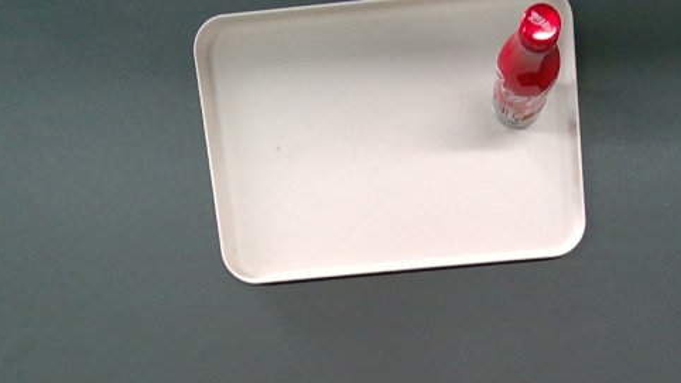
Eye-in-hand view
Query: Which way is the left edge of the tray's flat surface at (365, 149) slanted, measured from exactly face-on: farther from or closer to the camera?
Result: farther
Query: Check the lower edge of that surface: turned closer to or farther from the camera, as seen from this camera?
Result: closer
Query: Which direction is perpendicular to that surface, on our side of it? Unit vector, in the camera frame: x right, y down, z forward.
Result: x=-0.20, y=-0.14, z=-0.97
